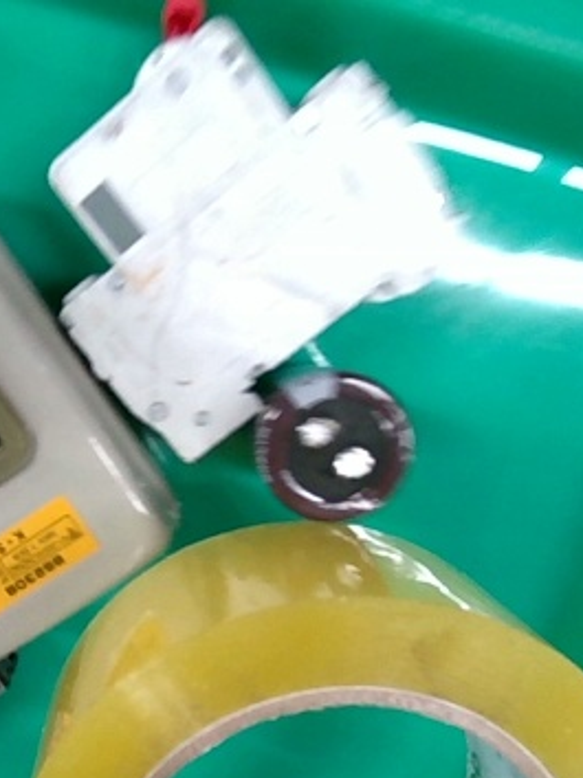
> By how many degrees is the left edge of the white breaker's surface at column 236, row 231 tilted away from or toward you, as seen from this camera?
5° toward
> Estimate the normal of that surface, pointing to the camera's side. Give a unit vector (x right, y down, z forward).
x=0.15, y=0.14, z=-0.98
